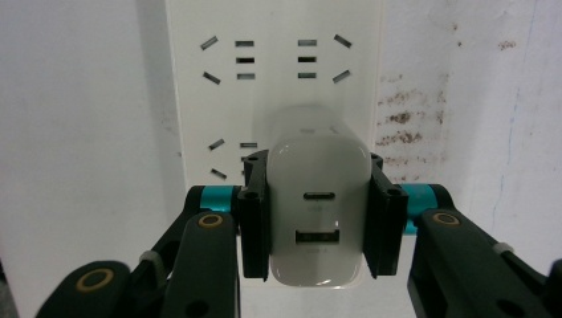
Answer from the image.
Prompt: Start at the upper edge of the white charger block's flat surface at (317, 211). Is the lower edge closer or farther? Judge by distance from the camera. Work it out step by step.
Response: Normal (right, down, forward): x=0.00, y=0.26, z=-0.97
Result: Farther

